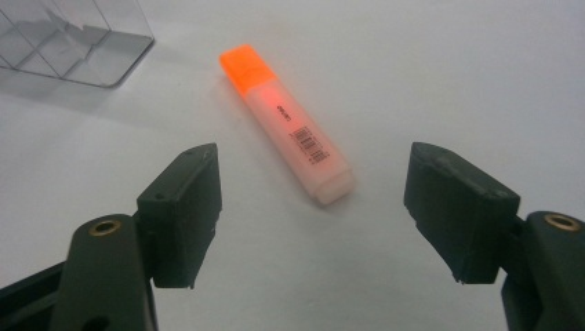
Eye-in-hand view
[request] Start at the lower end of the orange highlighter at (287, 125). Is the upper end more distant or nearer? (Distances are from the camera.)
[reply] more distant
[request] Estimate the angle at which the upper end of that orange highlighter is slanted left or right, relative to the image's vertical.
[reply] left by 37°
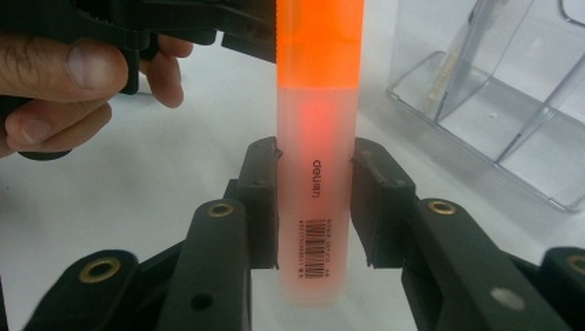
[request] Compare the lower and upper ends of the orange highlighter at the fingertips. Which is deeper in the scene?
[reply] lower
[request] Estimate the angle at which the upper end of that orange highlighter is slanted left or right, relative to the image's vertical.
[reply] right by 2°
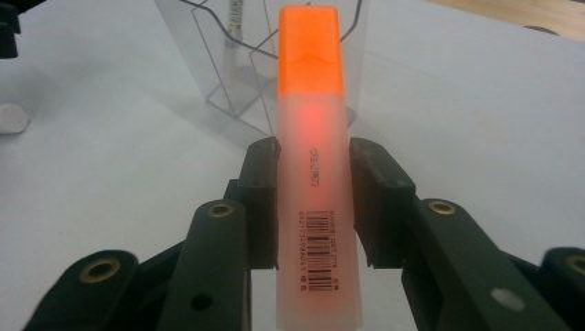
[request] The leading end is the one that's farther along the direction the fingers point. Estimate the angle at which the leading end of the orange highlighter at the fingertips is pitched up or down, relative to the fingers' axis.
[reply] up by 56°
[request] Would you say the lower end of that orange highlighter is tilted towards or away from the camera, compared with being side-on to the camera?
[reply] towards
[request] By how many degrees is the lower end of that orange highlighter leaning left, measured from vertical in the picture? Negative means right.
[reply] -2
